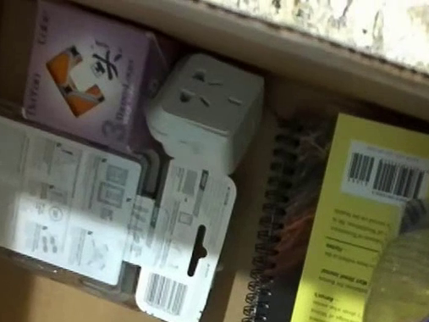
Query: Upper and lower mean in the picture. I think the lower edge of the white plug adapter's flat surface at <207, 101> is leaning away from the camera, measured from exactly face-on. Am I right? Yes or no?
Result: no
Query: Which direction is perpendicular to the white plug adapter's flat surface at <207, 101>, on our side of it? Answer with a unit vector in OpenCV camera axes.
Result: x=0.03, y=-0.56, z=-0.83
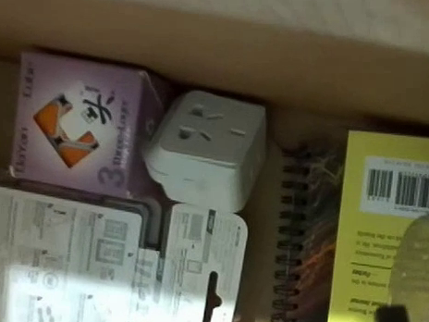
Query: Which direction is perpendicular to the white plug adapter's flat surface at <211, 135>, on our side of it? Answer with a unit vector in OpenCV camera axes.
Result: x=-0.03, y=-0.67, z=-0.74
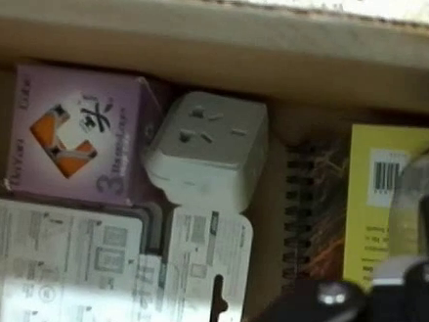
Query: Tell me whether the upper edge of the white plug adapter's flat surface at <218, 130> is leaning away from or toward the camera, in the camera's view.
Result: away
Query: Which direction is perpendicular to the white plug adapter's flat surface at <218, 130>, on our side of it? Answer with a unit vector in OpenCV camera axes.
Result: x=-0.05, y=-0.64, z=-0.77
